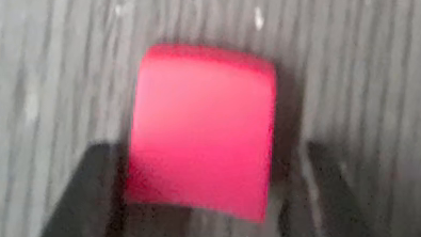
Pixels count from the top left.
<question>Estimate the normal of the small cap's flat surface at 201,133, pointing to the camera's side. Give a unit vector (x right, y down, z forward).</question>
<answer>(-0.10, 0.37, -0.92)</answer>
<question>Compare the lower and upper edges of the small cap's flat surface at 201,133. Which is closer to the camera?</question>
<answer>the upper edge</answer>
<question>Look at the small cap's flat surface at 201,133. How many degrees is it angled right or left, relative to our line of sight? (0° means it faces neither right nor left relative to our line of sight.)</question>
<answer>7° left</answer>
